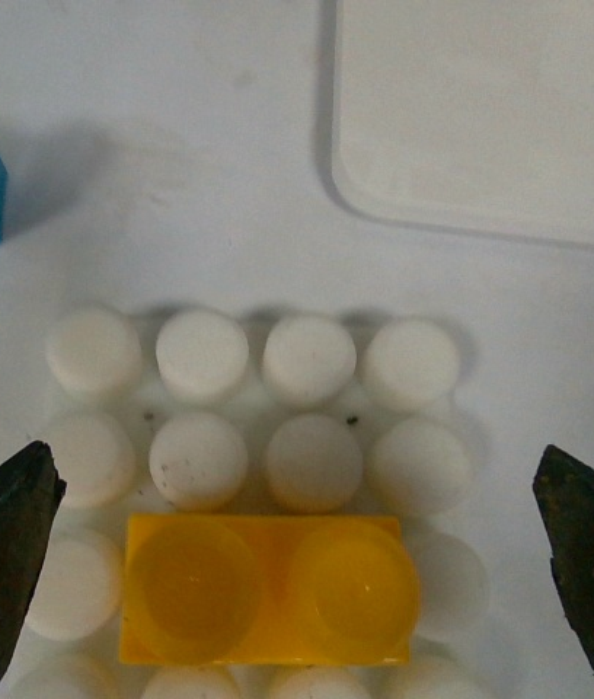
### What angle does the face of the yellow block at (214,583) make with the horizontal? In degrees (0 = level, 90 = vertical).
4°

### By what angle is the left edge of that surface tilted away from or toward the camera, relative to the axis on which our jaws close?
Toward by 2°

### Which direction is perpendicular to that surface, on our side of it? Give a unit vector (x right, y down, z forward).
(0.16, -0.44, -0.88)

